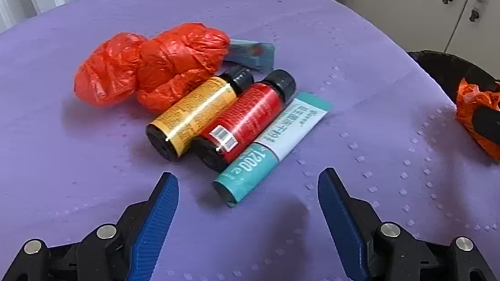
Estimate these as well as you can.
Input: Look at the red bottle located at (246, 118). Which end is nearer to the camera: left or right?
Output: Left.
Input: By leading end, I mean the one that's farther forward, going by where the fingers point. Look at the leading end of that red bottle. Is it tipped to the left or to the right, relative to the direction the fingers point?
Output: Right.
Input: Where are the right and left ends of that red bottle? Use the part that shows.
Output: (290, 75) and (202, 161)
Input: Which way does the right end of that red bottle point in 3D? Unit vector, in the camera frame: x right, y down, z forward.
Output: [0.59, -0.63, 0.51]
